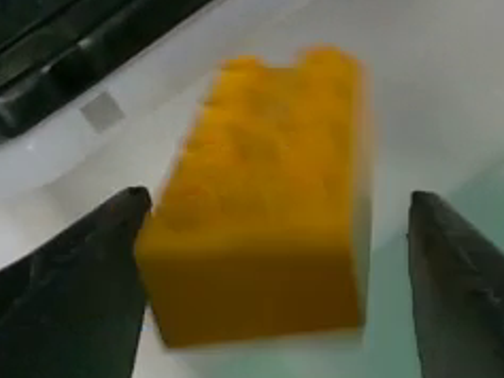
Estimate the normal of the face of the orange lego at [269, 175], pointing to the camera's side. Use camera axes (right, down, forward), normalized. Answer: [-0.06, -0.84, -0.54]
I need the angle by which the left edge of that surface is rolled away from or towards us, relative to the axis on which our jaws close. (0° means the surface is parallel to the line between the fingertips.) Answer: Away by 2°
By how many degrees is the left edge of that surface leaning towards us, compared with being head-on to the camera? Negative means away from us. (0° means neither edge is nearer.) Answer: -6
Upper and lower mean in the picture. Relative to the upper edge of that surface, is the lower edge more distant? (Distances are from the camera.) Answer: Nope
